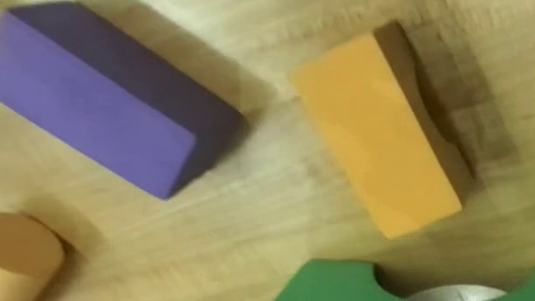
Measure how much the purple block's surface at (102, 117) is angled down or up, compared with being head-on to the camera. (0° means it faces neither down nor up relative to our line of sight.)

down by 18°

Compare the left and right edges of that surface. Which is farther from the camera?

the left edge

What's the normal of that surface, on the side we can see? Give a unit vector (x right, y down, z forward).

[-0.39, 0.28, -0.88]

